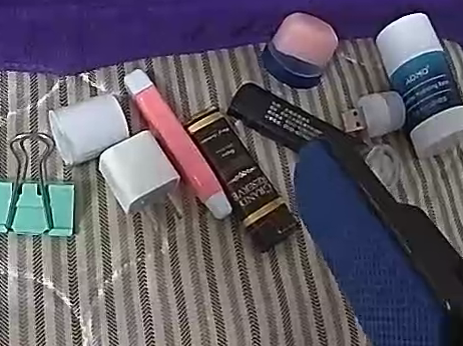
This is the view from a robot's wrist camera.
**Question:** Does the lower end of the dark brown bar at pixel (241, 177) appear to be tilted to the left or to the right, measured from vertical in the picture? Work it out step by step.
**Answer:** Ends: lower (279, 245); upper (202, 110)
Result: right

